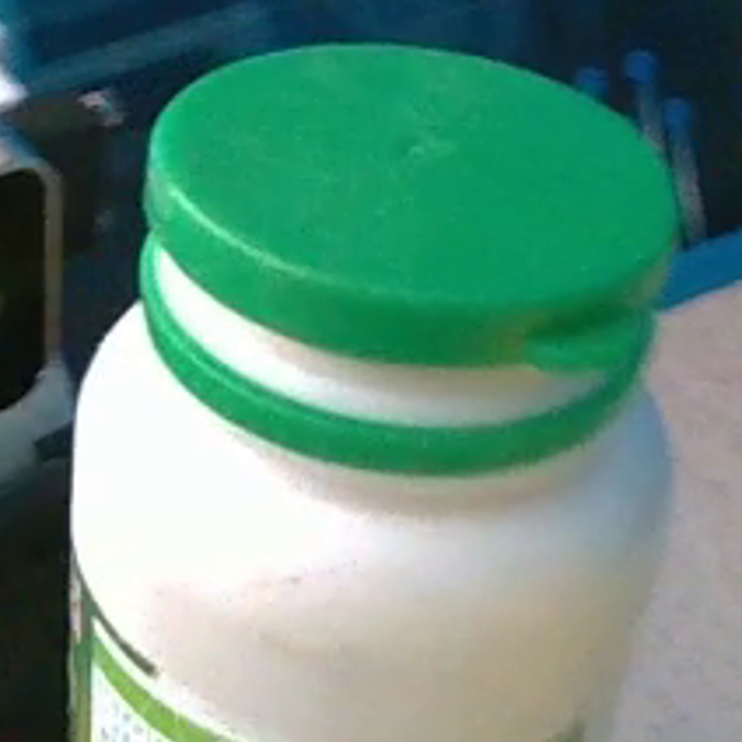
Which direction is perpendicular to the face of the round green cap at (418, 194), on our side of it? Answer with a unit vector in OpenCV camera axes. x=0.12, y=-0.74, z=-0.66
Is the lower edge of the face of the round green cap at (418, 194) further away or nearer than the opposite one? nearer
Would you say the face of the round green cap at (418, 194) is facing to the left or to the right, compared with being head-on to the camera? right
